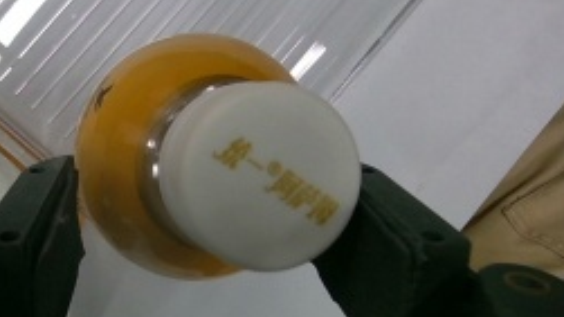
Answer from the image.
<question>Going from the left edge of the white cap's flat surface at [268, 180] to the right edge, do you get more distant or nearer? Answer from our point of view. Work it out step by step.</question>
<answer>Normal (right, down, forward): x=0.40, y=0.14, z=-0.91
Result: more distant</answer>
